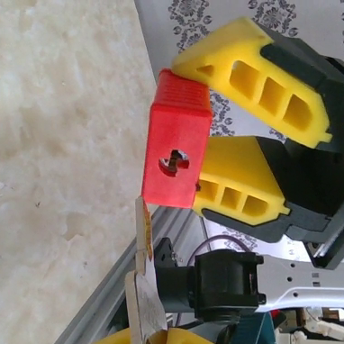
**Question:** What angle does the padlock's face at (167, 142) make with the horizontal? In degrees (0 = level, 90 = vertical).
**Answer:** 80°

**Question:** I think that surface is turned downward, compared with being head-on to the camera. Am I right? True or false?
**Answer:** true

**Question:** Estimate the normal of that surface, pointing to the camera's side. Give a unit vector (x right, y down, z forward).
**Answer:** [-0.04, 0.50, -0.86]

